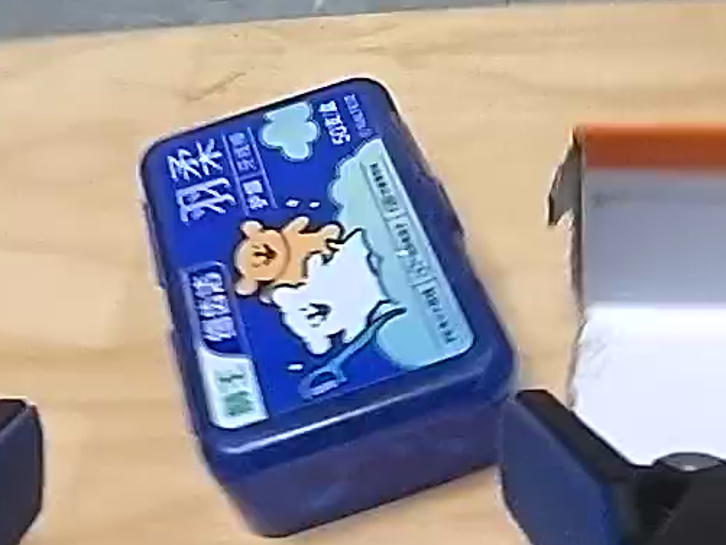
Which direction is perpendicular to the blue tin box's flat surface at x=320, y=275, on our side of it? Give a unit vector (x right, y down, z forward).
x=-0.17, y=-0.60, z=-0.78

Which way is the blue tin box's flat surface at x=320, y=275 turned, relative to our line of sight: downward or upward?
Upward

